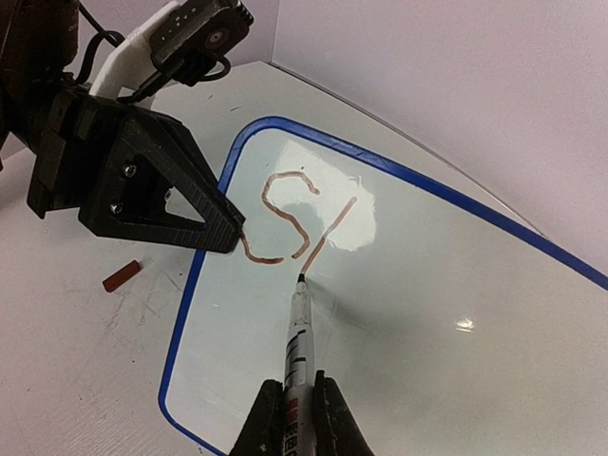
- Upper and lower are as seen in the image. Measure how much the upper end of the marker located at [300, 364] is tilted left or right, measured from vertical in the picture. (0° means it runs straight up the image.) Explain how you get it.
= Ends: upper [301, 274]; lower [298, 455]
Result: right by 1°
